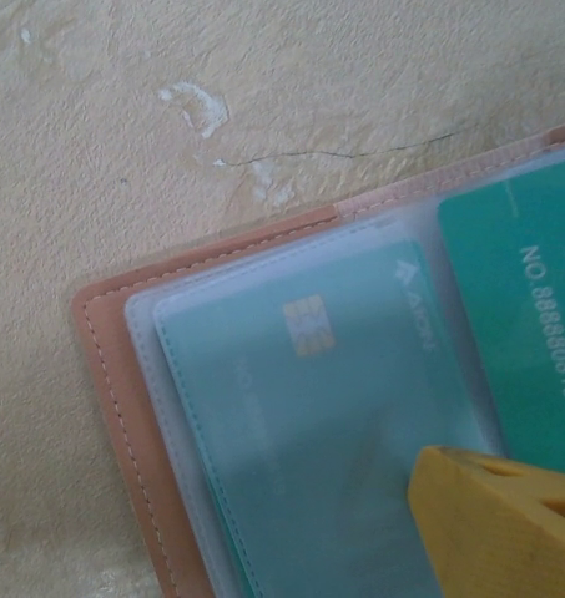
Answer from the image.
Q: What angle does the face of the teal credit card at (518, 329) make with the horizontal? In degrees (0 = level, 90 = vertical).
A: 19°
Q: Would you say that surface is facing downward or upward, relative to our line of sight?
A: down
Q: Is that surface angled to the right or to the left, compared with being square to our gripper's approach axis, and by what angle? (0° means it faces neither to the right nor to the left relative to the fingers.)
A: left by 20°
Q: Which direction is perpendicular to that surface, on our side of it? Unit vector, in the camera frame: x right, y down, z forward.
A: x=-0.10, y=0.13, z=-0.99
